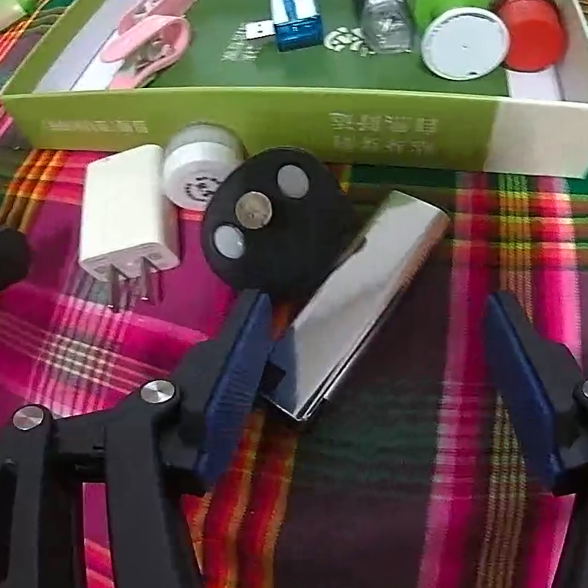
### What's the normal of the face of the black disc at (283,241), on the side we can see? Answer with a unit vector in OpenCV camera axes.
x=-0.08, y=0.07, z=-0.99

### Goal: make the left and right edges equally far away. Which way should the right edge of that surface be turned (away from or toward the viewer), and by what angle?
turn it 6° away from the viewer

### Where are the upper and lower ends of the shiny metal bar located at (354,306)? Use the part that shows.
(422,197) and (283,412)

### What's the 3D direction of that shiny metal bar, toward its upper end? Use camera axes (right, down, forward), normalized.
x=0.57, y=-0.80, z=0.19

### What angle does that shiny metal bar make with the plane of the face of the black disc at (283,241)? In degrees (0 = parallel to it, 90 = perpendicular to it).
17°

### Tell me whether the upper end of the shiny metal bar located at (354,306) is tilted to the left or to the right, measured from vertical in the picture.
to the right

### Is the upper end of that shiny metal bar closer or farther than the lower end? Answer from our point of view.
farther

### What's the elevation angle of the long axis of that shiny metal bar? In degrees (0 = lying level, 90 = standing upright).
2°

